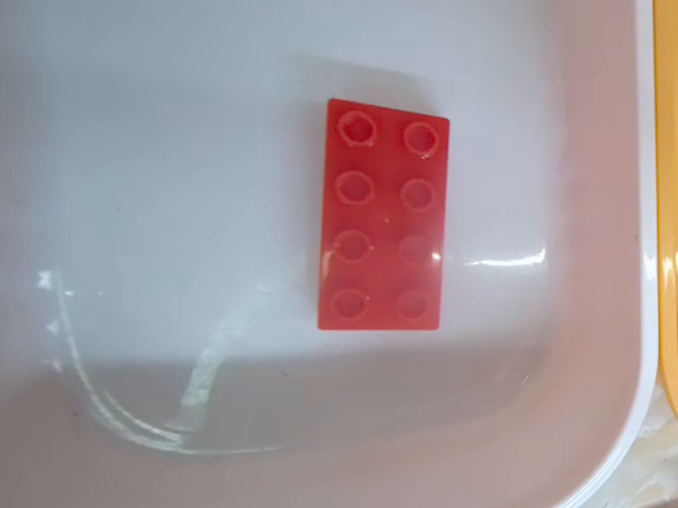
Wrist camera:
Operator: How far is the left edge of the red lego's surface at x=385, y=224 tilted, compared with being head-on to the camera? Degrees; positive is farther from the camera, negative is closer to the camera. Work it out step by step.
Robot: Normal (right, down, forward): (-0.08, 0.02, -1.00)
Result: 2
